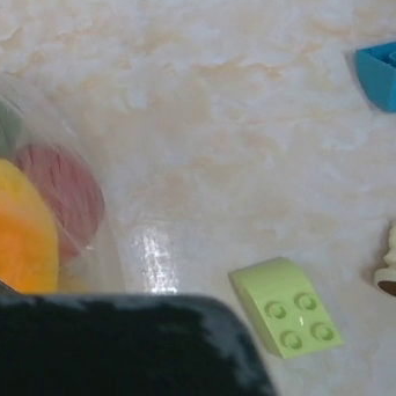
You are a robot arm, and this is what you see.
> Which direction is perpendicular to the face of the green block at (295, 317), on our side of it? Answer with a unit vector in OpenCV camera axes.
(0.25, -0.24, -0.94)
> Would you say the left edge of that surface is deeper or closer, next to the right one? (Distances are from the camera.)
closer
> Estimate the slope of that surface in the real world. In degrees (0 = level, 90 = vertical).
6 degrees
